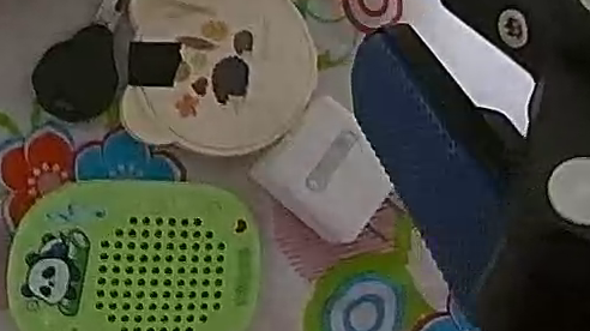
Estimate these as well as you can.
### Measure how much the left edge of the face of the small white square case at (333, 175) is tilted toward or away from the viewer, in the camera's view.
Toward the viewer by 22°

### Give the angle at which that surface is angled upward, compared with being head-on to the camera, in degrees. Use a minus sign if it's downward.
4

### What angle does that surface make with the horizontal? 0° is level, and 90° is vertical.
2°

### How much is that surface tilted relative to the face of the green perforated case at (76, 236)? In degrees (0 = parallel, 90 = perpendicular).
1°

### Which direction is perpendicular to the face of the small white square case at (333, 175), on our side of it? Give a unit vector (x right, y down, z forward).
(0.33, -0.07, -0.94)

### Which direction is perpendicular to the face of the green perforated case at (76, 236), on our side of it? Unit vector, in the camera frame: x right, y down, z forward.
(0.35, -0.05, -0.94)

